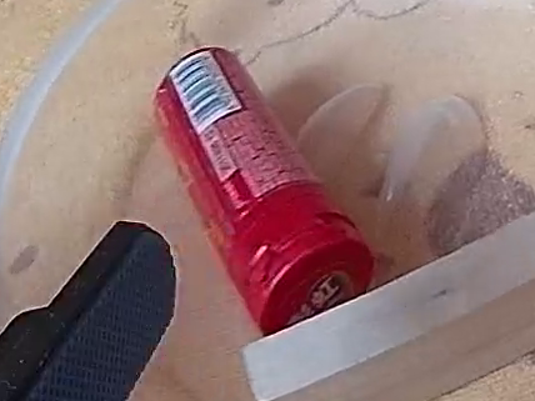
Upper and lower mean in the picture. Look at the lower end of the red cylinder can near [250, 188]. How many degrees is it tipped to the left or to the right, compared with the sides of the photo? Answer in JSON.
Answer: {"direction": "right", "degrees": 29}
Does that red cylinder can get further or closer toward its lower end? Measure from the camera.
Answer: Closer.
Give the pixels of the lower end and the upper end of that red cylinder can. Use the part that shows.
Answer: [326, 316] and [181, 56]
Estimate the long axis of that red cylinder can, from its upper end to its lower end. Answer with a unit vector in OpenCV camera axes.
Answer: [0.37, 0.65, -0.67]
